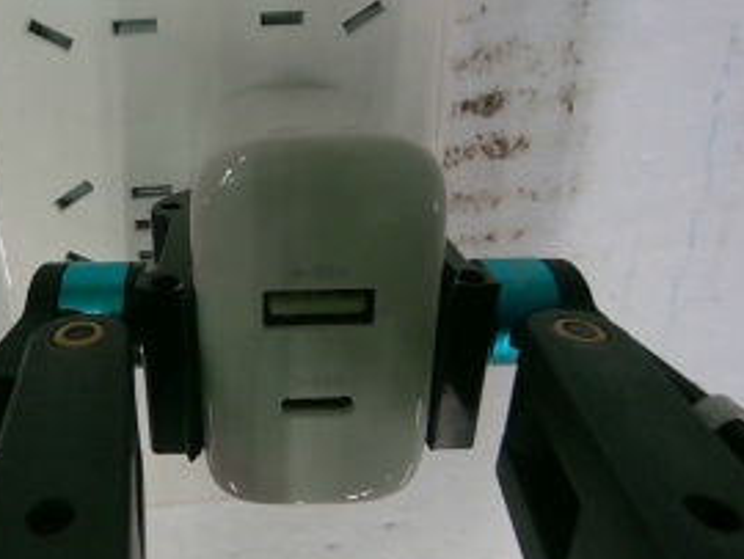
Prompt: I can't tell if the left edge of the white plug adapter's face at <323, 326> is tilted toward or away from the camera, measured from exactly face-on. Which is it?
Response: toward the camera

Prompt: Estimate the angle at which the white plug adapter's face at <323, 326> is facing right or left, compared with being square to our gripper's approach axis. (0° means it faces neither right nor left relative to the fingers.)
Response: right by 2°

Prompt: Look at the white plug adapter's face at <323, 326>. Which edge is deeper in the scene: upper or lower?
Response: the lower edge

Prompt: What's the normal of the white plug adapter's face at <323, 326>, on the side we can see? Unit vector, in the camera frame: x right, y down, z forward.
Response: [0.25, 0.37, -0.90]

